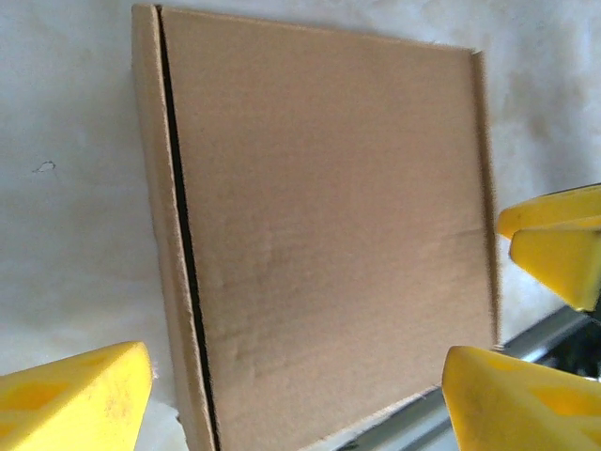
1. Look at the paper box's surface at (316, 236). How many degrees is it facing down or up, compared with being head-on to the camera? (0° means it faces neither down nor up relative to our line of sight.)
down by 2 deg
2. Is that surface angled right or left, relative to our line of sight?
right
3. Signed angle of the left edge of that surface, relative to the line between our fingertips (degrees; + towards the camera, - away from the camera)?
29
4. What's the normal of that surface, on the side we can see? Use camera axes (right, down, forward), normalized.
[0.50, 0.00, -0.87]
